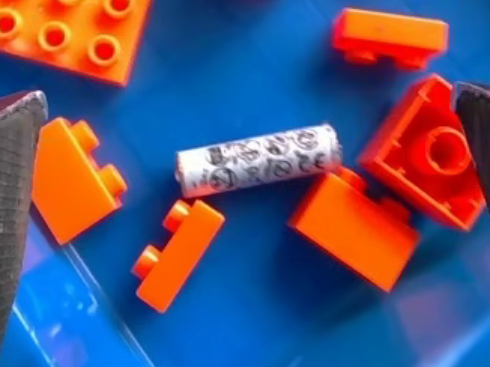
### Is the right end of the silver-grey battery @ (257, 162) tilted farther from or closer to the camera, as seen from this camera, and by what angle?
Farther by 6°.

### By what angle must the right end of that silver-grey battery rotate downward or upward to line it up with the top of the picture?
Turn it down by 12°.

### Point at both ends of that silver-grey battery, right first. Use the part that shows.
(340, 144) and (177, 179)

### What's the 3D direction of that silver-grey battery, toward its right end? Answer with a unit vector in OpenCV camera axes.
x=0.97, y=-0.21, z=0.08

